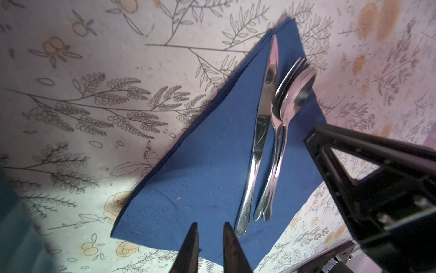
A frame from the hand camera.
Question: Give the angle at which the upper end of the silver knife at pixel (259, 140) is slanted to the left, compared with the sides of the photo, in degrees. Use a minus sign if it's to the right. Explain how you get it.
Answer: Ends: upper (279, 34); lower (240, 237)
Result: -11

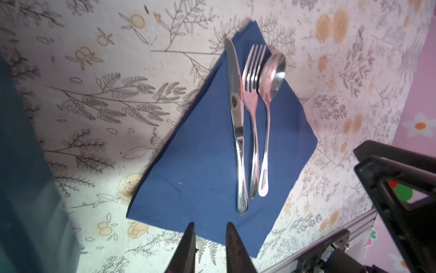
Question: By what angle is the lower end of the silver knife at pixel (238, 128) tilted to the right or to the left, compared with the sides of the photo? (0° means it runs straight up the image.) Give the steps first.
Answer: Ends: lower (243, 215); upper (232, 36)
Result: 4 degrees right

